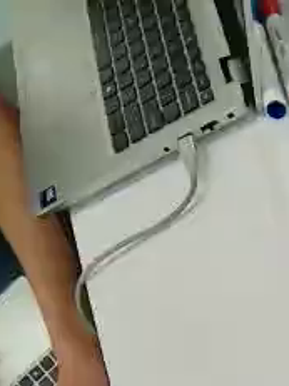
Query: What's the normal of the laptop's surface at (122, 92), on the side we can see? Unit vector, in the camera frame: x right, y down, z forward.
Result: [-0.63, -0.51, -0.59]
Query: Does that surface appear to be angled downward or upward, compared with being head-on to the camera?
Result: up
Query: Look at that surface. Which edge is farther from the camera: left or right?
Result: left
